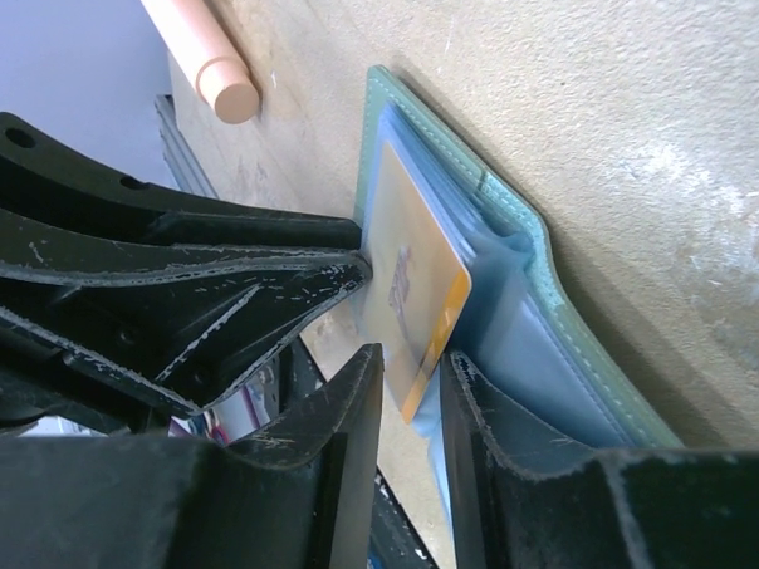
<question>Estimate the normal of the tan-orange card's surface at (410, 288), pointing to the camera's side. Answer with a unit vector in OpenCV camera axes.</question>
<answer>[-0.92, 0.22, -0.34]</answer>
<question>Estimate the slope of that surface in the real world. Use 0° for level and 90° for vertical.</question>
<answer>7 degrees</answer>
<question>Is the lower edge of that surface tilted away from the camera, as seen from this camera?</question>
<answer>Yes</answer>
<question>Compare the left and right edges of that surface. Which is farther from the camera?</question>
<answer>Left</answer>
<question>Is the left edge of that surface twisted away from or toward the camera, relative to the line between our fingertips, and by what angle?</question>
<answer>Away by 63 degrees</answer>
